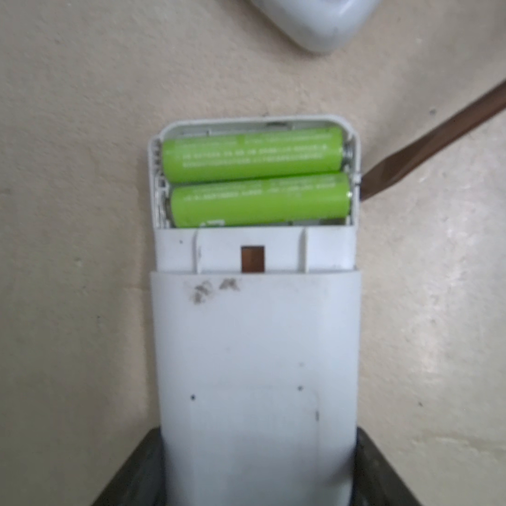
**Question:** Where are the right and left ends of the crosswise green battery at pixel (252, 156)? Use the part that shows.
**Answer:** (344, 147) and (162, 165)

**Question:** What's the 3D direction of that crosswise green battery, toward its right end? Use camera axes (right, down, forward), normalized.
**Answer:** [0.99, -0.07, -0.09]

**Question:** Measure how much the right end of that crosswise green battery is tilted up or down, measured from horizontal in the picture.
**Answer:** 6° up

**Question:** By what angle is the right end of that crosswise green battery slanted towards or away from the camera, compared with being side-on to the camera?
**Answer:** 4° towards the camera

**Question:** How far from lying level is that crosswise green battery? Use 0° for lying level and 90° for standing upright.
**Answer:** 0°

